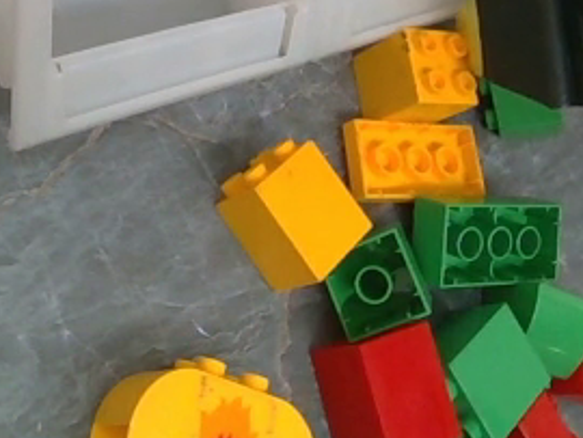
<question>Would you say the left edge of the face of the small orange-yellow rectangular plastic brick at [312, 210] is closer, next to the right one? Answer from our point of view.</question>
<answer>Yes</answer>
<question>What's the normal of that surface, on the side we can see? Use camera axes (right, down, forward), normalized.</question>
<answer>x=0.49, y=-0.18, z=-0.85</answer>
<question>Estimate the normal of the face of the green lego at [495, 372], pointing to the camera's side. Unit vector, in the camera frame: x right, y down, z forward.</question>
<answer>x=0.52, y=-0.19, z=-0.83</answer>
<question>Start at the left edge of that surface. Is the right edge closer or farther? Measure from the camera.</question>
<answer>Farther</answer>
